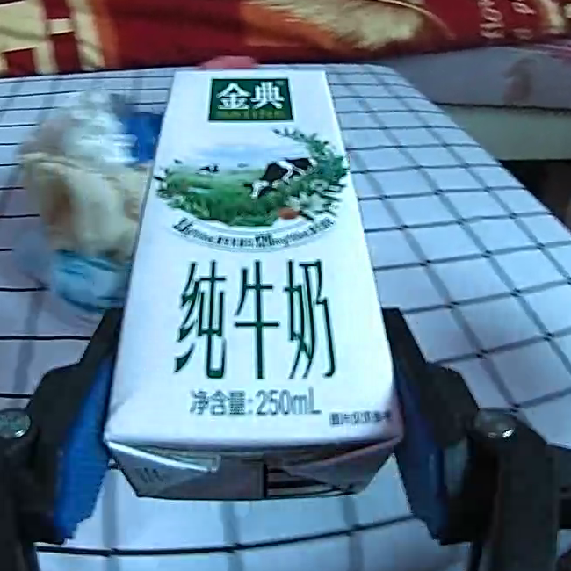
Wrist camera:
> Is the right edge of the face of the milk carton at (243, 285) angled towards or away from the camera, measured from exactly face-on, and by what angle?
0 deg.
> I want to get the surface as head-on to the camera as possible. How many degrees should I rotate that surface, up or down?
Turn it down by 39 deg.
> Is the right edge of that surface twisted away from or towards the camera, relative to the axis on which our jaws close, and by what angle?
0 deg.
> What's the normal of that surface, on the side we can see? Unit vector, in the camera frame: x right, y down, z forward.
x=0.06, y=-0.62, z=-0.78
